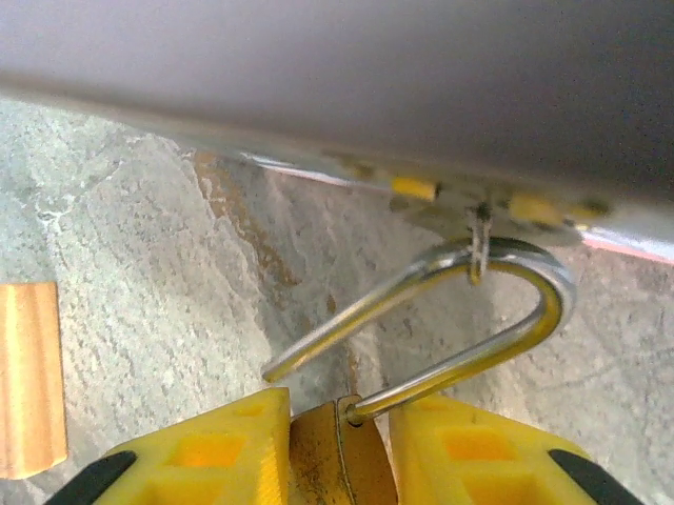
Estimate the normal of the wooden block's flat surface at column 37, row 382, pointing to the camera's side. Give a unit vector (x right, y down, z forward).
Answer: (0.84, -0.12, -0.54)
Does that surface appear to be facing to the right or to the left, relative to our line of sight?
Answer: Right
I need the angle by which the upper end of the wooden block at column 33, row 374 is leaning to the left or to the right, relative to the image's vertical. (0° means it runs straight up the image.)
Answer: Left by 4°
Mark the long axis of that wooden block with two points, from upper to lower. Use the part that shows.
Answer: column 27, row 282 and column 40, row 472
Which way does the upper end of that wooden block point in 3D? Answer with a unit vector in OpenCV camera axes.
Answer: (-0.11, -0.99, 0.05)
